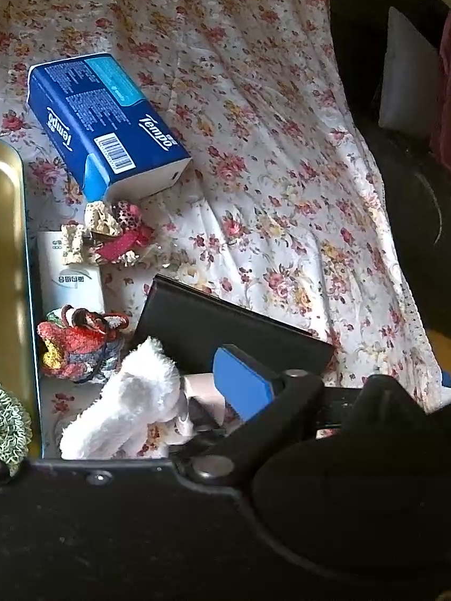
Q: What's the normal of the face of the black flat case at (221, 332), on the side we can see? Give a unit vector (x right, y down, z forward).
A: x=0.15, y=0.31, z=-0.94
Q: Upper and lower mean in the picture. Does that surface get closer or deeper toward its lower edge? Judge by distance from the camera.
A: Deeper
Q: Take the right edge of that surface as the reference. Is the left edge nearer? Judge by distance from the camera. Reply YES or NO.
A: YES
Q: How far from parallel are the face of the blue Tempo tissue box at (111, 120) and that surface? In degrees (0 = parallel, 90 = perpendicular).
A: 41°
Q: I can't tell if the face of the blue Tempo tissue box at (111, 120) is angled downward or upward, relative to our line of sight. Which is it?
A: Up
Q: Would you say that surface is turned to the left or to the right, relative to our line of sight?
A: Right
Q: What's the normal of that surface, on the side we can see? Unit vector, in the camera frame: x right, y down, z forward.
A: x=0.50, y=-0.29, z=-0.82
